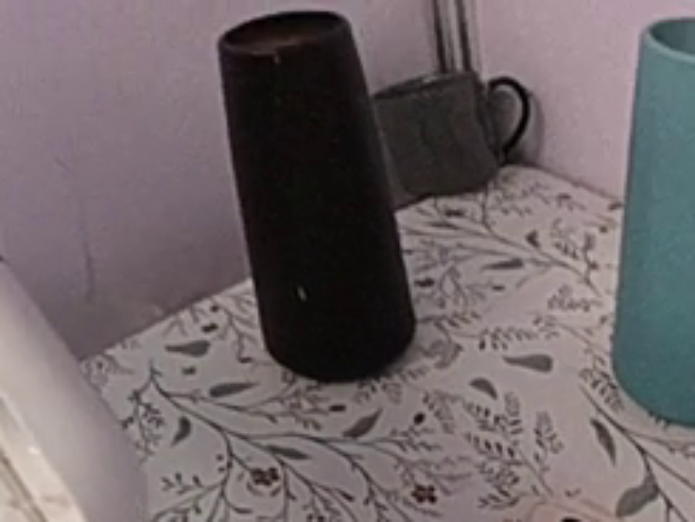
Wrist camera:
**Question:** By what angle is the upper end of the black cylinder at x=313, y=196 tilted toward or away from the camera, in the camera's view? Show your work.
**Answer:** Ends: upper x=282, y=13; lower x=338, y=379
Axis, lower to upper (right, down, forward): [-0.10, -0.88, -0.46]
Result: toward by 24 deg

